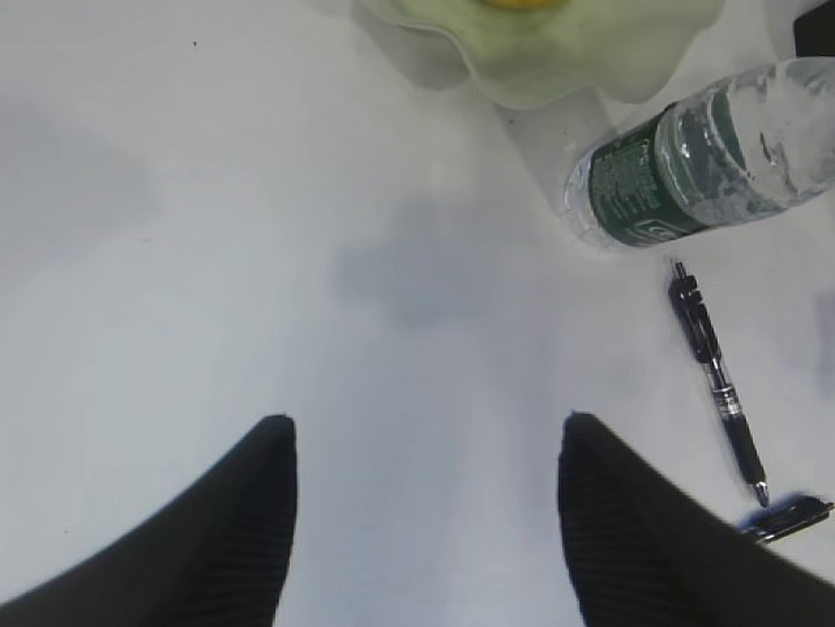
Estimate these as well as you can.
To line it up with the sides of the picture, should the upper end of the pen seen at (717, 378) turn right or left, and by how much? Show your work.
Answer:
Ends: upper (672, 262); lower (766, 506)
Result: Turn it 21° right
